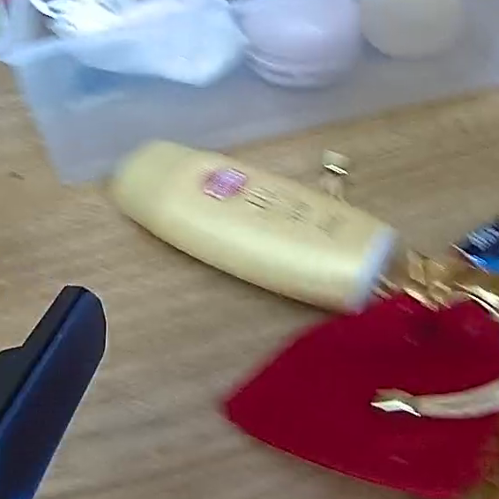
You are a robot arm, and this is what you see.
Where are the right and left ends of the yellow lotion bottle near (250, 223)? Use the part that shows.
(386, 279) and (116, 163)
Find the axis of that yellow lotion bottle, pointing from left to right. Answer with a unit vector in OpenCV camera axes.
x=0.85, y=0.38, z=-0.37
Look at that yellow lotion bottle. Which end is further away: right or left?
the left end
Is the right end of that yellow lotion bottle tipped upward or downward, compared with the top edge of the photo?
downward
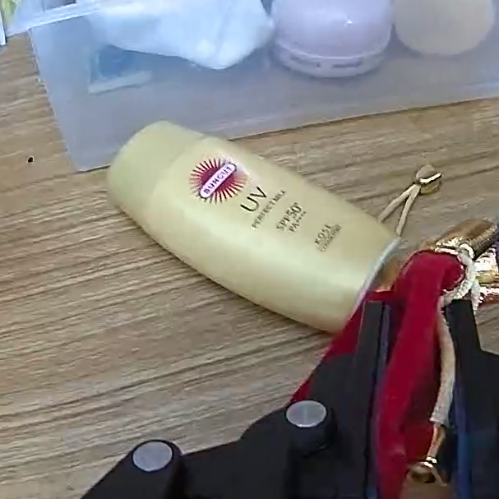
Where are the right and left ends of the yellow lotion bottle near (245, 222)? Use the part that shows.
(370, 295) and (123, 143)
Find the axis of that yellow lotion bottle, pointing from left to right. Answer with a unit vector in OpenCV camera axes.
x=0.78, y=0.47, z=-0.42
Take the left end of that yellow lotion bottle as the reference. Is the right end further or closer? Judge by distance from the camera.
closer
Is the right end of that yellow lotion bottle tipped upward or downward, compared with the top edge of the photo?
downward
